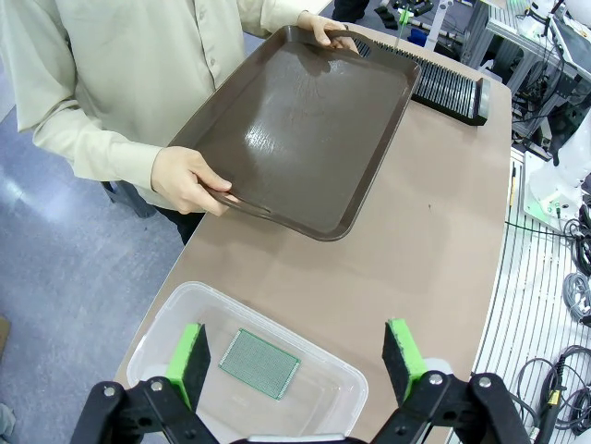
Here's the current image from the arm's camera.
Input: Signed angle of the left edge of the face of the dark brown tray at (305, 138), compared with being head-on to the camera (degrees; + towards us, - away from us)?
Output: -2
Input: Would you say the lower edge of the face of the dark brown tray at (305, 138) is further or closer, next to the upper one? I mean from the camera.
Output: Closer
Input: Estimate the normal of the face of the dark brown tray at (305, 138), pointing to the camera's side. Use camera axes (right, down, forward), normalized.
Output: (-0.06, -0.40, -0.91)
